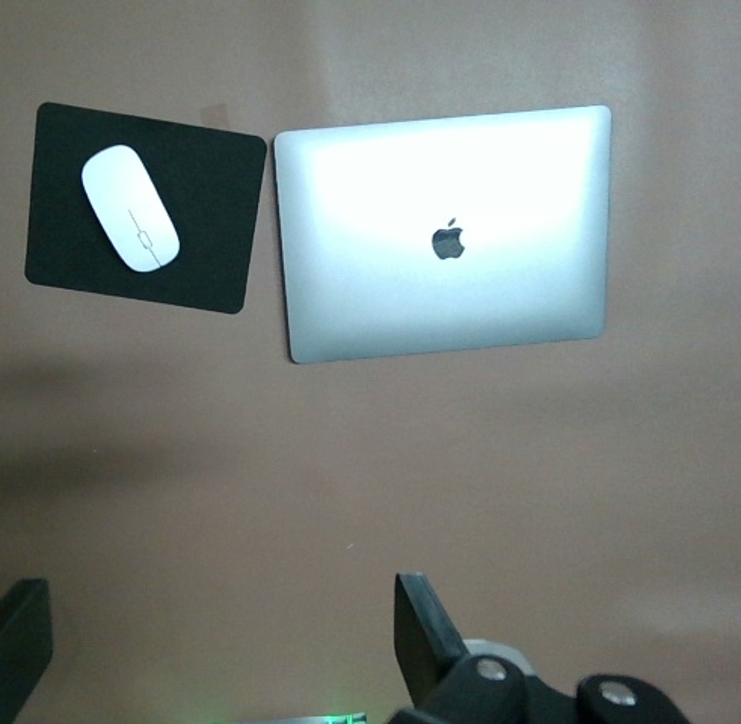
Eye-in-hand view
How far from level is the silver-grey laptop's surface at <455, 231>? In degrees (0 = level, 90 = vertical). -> 0 deg.
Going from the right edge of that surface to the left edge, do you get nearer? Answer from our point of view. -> Yes.
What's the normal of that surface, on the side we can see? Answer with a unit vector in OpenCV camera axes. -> (0.20, 0.20, -0.96)
